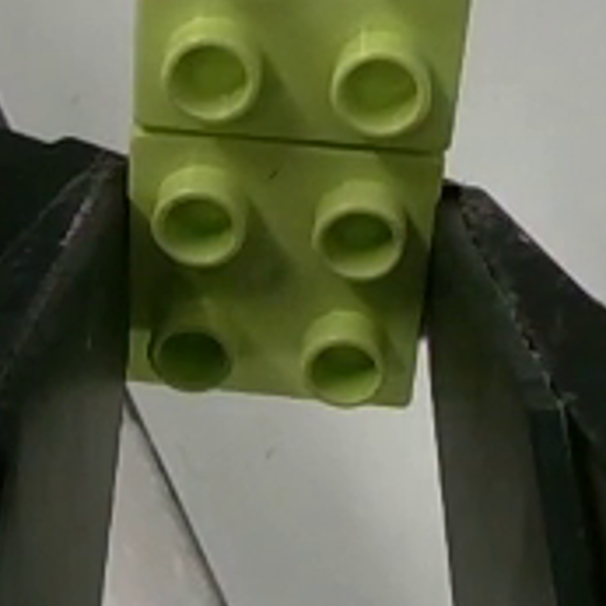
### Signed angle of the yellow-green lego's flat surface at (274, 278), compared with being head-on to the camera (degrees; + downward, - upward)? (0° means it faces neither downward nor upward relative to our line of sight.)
32

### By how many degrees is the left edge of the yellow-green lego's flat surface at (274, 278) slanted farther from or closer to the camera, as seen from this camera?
Farther by 6 deg.

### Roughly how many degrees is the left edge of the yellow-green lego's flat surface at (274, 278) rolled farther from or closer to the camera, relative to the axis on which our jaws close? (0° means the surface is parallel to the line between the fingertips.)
Farther by 4 deg.

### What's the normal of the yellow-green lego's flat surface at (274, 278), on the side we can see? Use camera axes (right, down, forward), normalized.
x=-0.07, y=0.54, z=-0.84

